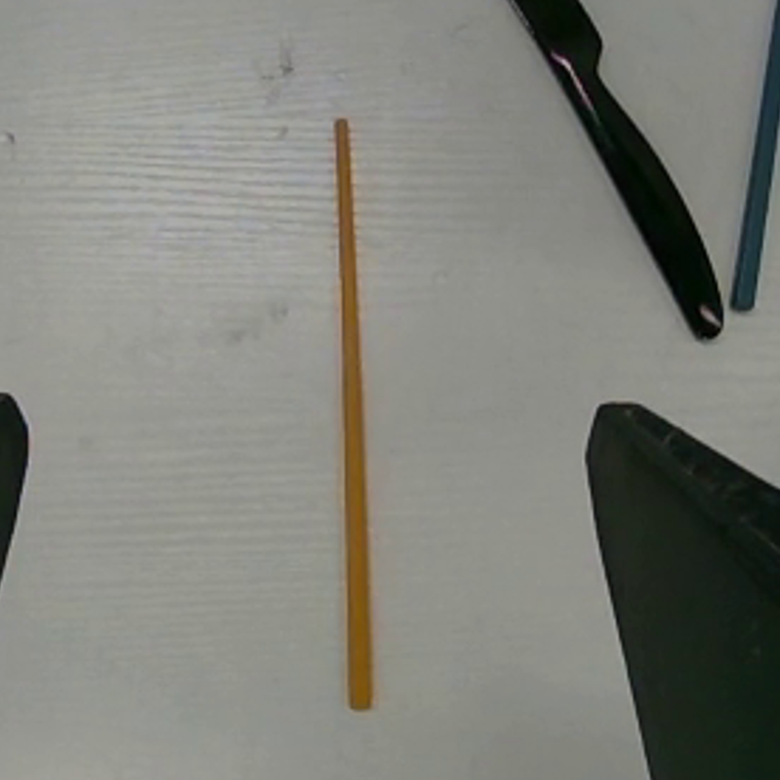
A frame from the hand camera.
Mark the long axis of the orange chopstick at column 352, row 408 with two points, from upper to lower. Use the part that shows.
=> column 343, row 119 and column 362, row 710
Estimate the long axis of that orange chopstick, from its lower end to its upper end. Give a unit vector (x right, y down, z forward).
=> x=-0.04, y=-1.00, z=0.04
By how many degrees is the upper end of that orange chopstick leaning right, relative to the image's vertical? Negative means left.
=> -2
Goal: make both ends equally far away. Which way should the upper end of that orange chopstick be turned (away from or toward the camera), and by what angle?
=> Turn it 1 deg toward the camera
